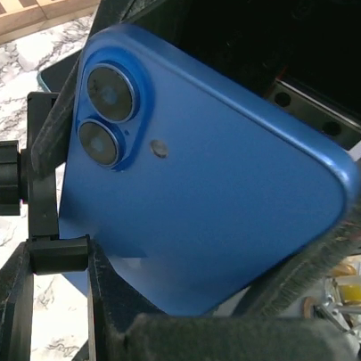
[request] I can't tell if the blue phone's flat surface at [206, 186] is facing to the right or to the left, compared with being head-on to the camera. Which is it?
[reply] Left.
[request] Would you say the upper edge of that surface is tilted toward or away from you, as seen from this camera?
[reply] Toward.
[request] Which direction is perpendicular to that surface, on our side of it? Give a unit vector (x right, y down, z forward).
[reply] [-0.46, 0.54, -0.70]
